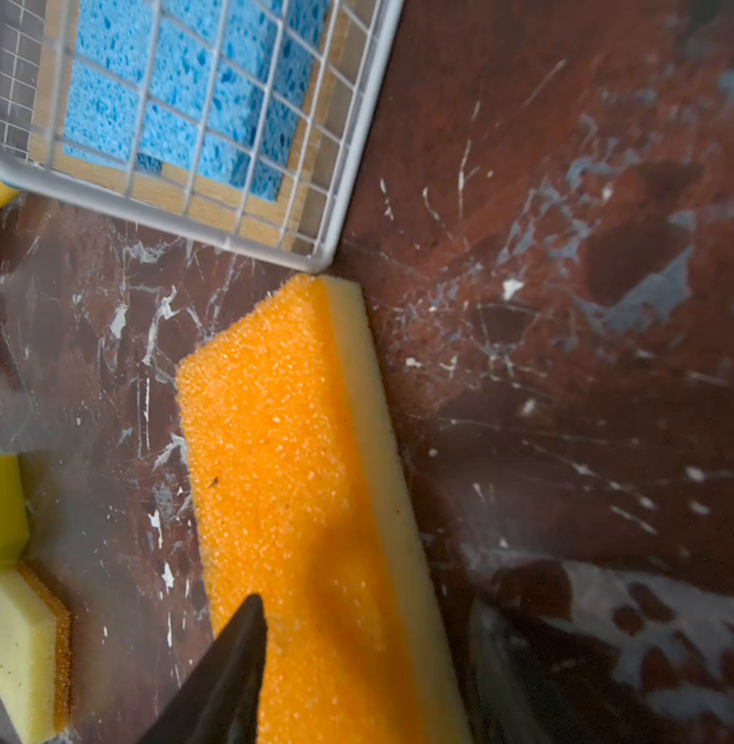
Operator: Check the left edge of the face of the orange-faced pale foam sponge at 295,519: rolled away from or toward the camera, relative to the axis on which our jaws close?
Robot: Away from the camera
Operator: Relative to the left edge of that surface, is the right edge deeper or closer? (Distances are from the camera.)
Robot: Closer
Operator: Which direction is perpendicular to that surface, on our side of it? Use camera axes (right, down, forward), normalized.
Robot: [-0.63, -0.02, -0.78]
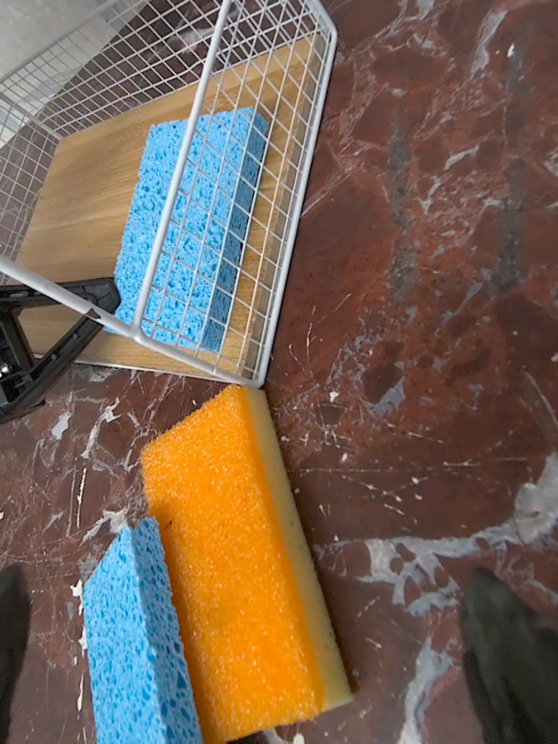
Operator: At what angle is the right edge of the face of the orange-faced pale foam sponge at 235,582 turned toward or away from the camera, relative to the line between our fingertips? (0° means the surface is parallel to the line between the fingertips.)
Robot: Toward the camera by 41 deg
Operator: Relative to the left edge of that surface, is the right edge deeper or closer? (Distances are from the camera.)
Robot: Closer
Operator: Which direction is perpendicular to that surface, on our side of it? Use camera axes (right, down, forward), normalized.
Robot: [-0.60, -0.23, -0.77]
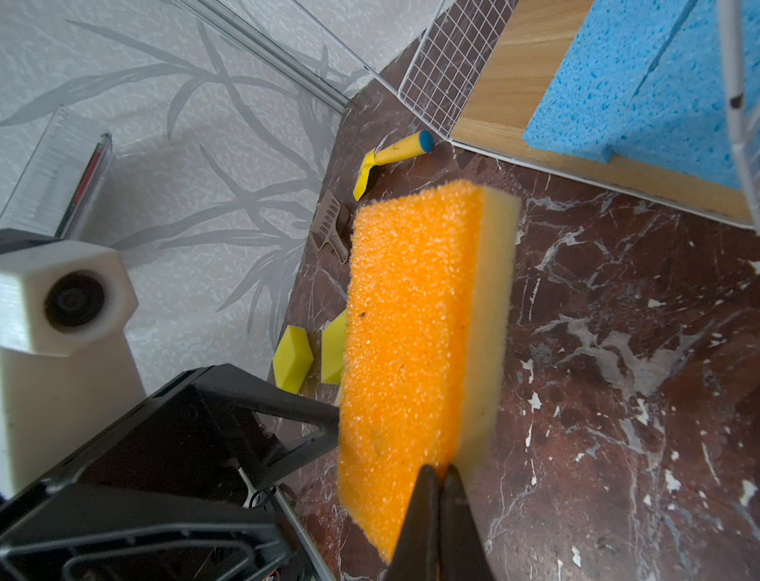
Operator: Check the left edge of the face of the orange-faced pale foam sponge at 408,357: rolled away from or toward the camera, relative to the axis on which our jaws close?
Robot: Away from the camera
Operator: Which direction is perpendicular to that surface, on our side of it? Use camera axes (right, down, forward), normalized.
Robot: [-0.86, -0.08, -0.51]
